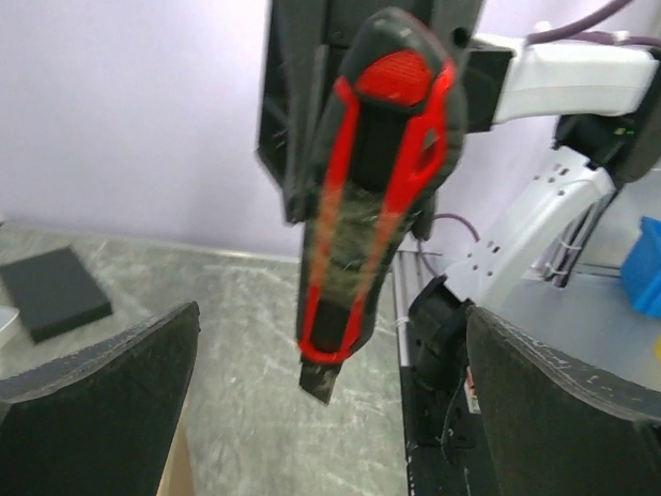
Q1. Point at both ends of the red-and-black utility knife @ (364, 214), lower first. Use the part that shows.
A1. (308, 398) and (424, 15)

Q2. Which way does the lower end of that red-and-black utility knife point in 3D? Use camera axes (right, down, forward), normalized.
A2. x=-0.19, y=0.73, z=0.66

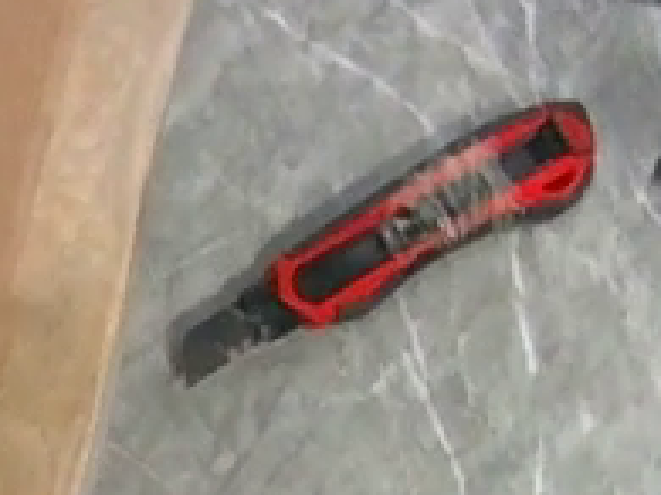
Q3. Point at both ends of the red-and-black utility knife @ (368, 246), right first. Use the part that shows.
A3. (591, 121) and (169, 359)

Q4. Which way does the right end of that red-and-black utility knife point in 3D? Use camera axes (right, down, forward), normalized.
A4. x=0.74, y=-0.41, z=0.53

